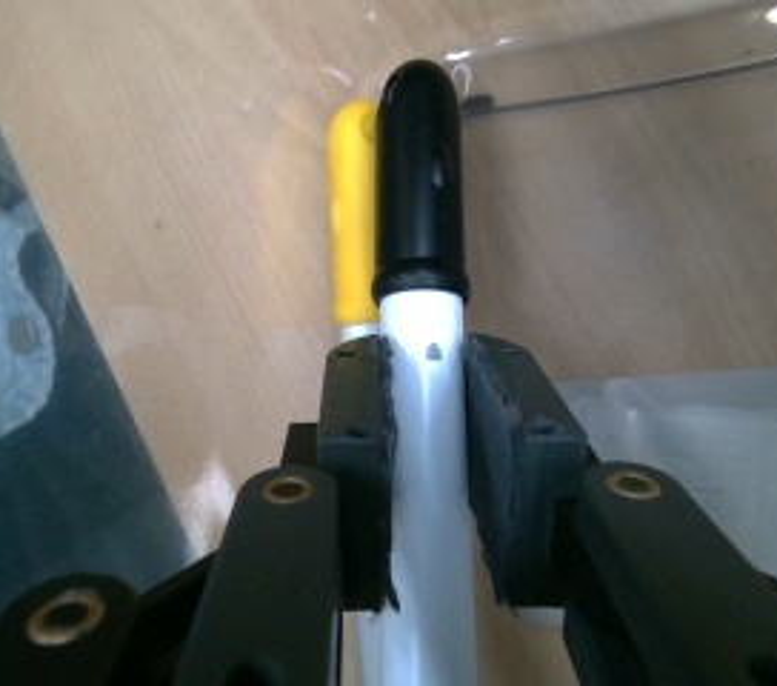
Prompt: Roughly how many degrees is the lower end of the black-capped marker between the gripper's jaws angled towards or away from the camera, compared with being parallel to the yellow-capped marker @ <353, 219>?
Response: 9° towards

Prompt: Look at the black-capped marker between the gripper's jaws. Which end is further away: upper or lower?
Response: upper

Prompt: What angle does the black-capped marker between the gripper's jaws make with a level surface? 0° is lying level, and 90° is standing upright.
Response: 6°

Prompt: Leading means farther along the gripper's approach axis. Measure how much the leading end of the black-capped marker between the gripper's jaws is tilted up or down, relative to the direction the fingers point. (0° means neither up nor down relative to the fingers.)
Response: 66° up

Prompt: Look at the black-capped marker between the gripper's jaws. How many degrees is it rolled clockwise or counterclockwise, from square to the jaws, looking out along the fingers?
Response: 0°

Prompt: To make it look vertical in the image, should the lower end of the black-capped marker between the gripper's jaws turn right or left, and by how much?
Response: 0°

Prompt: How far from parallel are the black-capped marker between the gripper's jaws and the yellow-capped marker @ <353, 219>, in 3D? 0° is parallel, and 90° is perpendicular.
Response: 9°

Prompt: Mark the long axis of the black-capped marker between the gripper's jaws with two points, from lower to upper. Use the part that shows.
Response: <418, 300> and <418, 61>

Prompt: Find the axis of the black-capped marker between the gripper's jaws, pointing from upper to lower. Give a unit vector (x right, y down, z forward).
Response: x=-0.01, y=0.99, z=-0.11

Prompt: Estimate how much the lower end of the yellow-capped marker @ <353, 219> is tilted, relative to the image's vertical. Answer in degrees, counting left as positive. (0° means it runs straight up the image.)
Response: 0

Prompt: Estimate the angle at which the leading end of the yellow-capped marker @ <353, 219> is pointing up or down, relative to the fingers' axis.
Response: 74° up

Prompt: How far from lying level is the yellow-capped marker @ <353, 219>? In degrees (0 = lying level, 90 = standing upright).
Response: 3°

